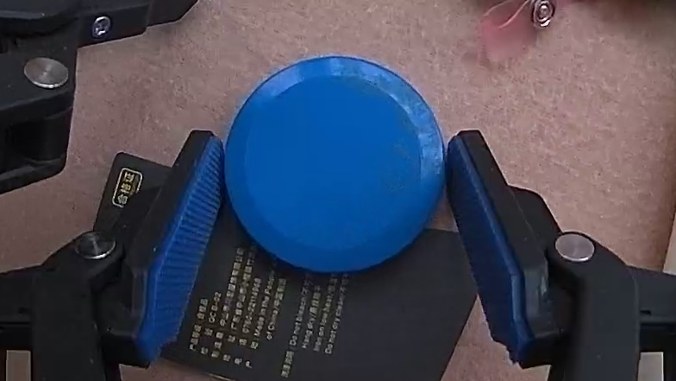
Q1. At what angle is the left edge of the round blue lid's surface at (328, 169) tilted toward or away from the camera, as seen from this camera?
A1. Away by 6 deg.

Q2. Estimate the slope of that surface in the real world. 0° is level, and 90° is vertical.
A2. 2 deg.

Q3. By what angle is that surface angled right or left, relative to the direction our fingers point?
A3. Left by 7 deg.

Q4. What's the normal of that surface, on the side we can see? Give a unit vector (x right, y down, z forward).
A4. (-0.09, 0.01, -1.00)

